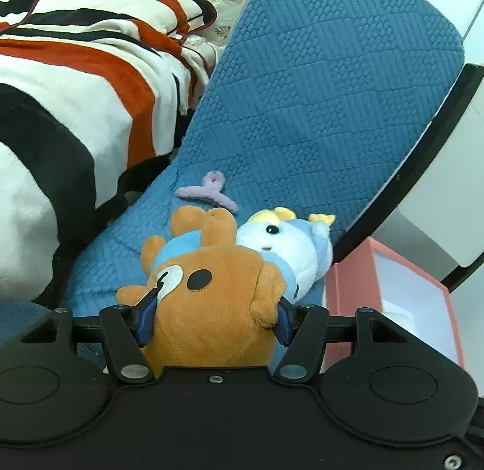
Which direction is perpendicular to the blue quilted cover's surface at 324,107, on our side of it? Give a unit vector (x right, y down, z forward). (-0.27, 0.56, -0.78)
